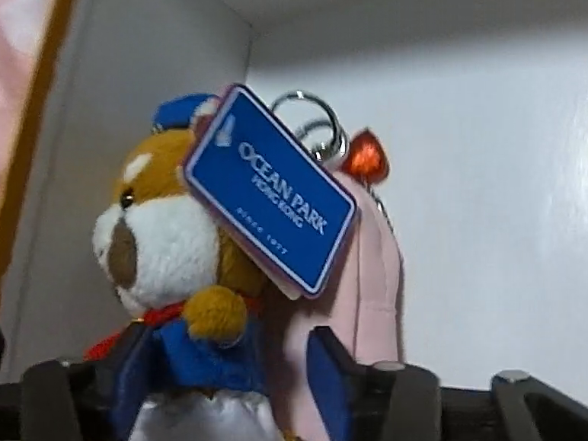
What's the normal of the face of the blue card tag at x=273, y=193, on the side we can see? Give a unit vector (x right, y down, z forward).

x=0.70, y=-0.14, z=-0.70

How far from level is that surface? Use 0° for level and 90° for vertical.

74°.

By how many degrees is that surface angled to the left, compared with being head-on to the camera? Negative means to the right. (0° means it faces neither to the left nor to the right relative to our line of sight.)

-43

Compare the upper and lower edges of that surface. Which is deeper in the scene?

The upper edge.

